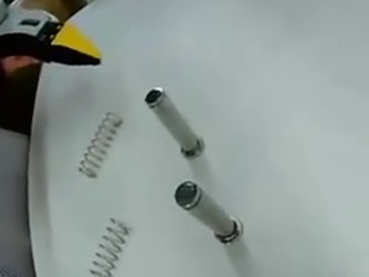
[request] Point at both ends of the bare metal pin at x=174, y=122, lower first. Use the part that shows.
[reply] x=199, y=154 and x=150, y=90
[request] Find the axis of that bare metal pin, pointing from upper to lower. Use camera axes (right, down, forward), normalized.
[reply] (0.42, 0.52, 0.74)
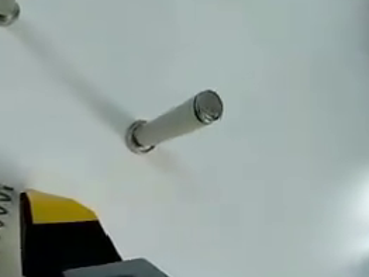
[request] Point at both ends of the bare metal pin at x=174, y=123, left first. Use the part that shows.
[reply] x=126, y=143 and x=221, y=100
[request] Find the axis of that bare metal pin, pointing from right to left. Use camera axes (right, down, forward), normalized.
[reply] (-0.57, 0.17, 0.80)
